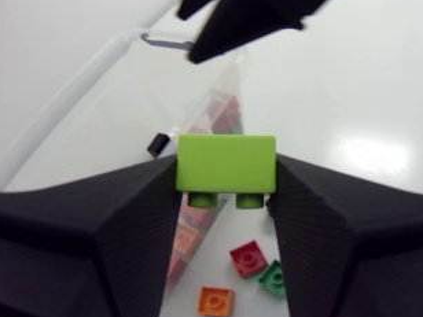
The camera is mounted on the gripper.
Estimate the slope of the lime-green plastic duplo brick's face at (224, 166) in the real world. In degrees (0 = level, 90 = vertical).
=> 34 degrees
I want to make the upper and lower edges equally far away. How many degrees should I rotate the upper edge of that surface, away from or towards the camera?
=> turn it towards the camera by 2 degrees
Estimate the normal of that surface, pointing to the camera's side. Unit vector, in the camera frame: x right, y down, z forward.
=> x=-0.02, y=-0.06, z=-1.00
